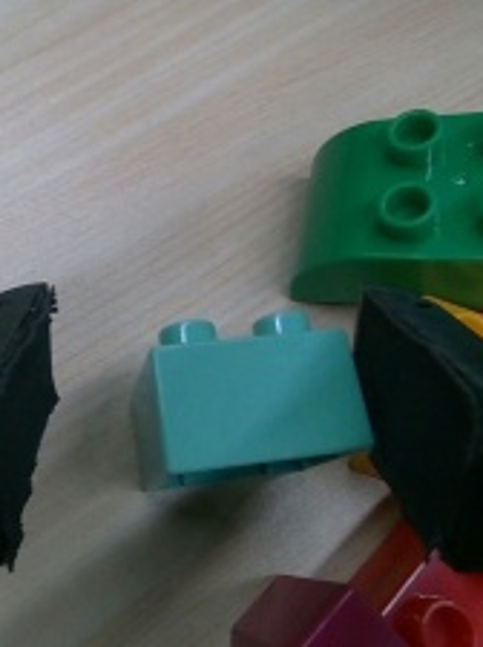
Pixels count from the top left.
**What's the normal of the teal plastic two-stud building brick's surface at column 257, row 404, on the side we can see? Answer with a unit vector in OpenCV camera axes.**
x=0.27, y=-0.35, z=-0.90

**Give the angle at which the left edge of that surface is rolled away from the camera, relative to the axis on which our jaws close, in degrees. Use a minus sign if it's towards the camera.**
-8

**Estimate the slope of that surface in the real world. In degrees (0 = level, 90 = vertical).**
2 degrees

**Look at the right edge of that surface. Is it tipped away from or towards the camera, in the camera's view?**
away

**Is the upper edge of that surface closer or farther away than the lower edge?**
farther away

